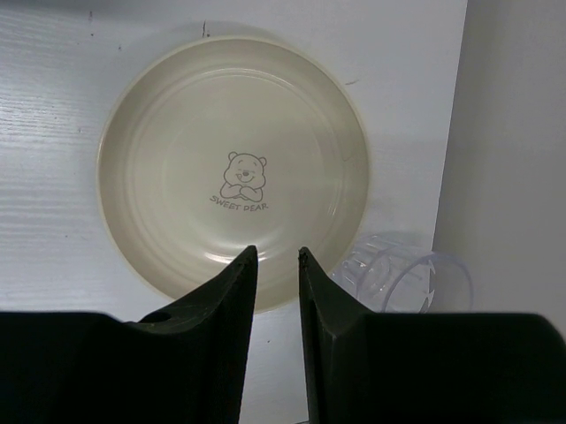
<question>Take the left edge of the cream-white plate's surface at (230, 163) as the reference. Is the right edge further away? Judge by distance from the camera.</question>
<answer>Yes.</answer>
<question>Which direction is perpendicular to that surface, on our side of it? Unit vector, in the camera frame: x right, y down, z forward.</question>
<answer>[0.33, 0.19, -0.92]</answer>
